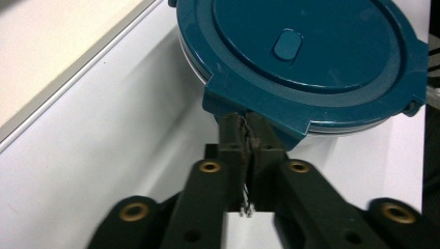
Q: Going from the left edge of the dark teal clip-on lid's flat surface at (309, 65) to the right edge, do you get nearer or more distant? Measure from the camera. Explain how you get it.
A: Normal (right, down, forward): x=0.12, y=-0.41, z=-0.90
Result: More distant
